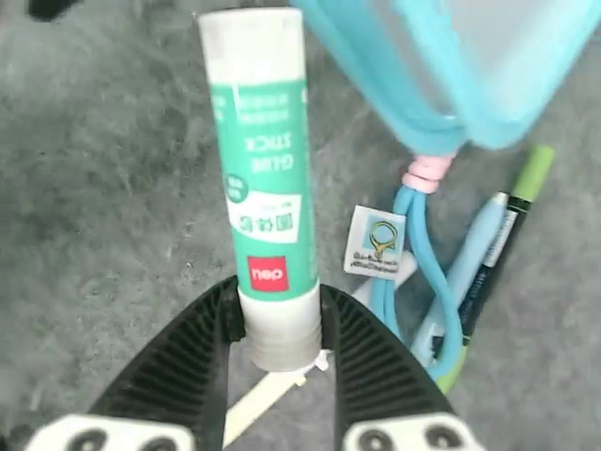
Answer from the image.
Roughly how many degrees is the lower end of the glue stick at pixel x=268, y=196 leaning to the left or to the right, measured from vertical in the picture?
6° to the right
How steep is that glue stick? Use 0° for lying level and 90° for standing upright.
12°
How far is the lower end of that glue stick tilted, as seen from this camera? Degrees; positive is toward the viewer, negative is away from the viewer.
-24
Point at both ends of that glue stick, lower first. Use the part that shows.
x=286, y=371 and x=249, y=8
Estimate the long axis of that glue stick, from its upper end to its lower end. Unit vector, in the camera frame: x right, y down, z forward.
x=0.06, y=0.91, z=0.42
